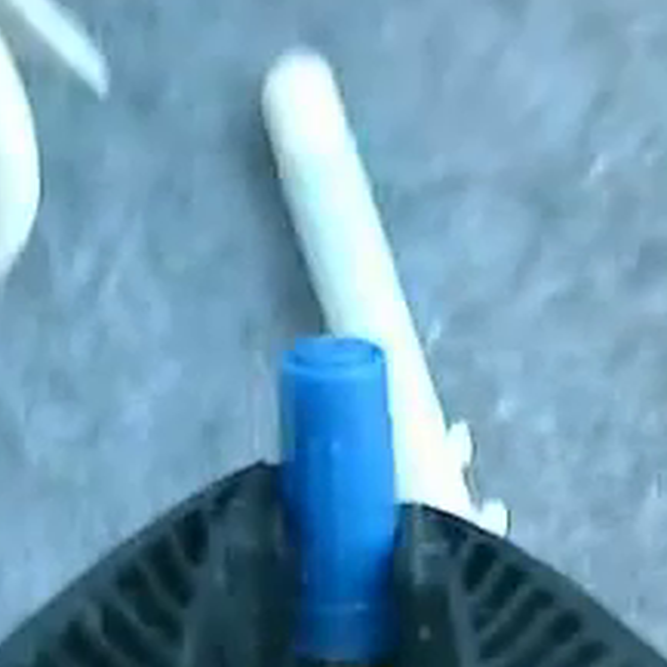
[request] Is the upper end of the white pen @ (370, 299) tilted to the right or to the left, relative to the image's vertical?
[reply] To the left
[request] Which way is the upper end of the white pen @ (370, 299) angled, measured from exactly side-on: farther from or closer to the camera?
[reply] Farther from the camera
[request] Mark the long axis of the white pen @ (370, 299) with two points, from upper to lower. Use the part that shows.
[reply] (273, 58) and (468, 542)
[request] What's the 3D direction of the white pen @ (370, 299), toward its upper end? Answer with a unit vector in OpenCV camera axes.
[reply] (-0.37, -0.92, 0.16)
